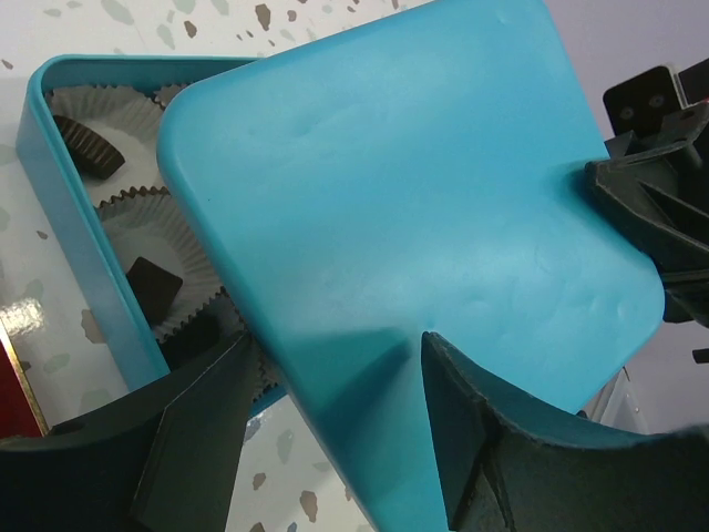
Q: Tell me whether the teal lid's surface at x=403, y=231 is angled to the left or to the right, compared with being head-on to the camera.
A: right
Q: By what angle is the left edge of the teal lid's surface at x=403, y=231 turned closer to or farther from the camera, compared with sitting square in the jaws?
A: 24° closer
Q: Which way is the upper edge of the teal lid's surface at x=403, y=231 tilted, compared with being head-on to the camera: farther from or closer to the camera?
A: farther
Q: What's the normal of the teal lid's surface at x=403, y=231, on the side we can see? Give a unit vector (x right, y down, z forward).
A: x=0.40, y=-0.08, z=-0.91
